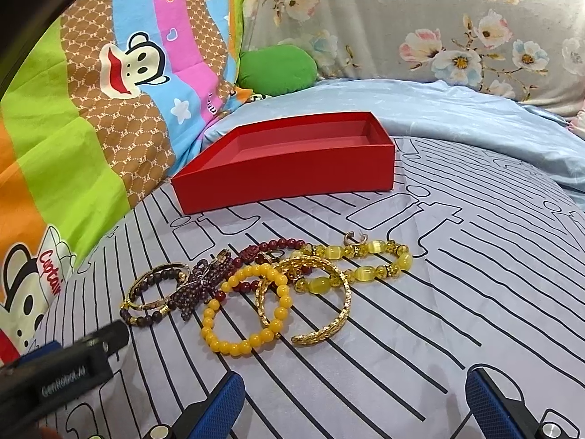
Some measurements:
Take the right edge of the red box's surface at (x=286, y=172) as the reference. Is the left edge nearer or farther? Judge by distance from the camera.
Farther

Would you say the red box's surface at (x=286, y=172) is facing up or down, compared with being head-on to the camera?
Down

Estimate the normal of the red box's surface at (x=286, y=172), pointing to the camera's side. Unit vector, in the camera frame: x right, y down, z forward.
(-0.11, 0.56, -0.82)

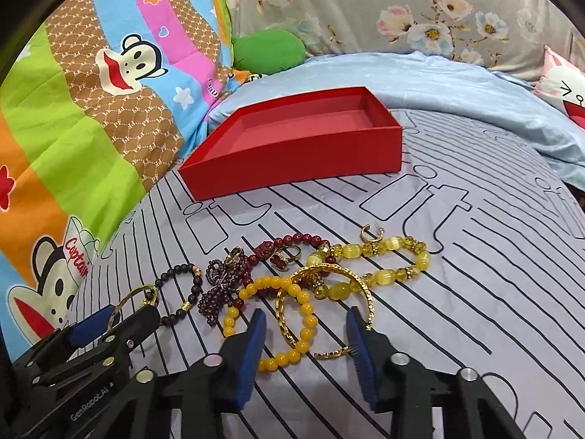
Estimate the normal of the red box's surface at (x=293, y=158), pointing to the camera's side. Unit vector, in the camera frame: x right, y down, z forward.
(-0.09, 0.71, -0.70)

